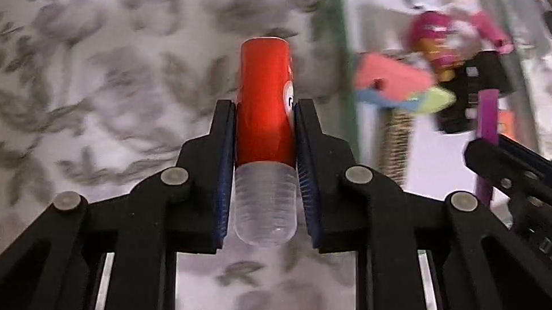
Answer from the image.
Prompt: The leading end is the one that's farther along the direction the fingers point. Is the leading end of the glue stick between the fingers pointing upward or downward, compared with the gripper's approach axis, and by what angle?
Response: Upward by 46°.

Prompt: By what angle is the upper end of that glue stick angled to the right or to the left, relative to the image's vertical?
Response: To the left by 1°.

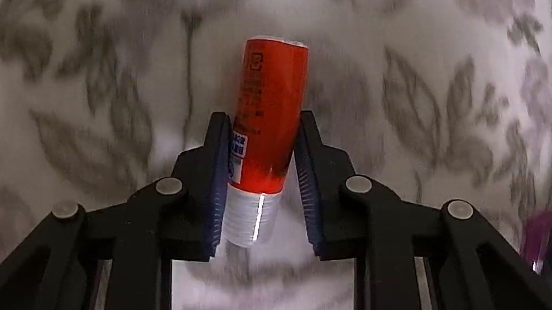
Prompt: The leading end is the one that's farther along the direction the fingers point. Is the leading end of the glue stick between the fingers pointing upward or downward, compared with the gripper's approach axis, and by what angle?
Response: Upward by 72°.

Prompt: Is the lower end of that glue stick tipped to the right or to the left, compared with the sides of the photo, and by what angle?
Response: To the left by 10°.

